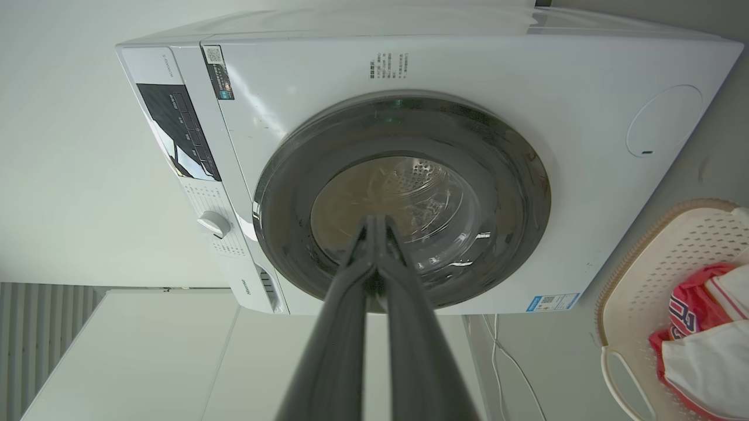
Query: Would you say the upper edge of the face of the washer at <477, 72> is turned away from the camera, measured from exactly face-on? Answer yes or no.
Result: no
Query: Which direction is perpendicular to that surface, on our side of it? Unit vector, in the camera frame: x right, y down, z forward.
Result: [0.01, 0.64, -0.77]
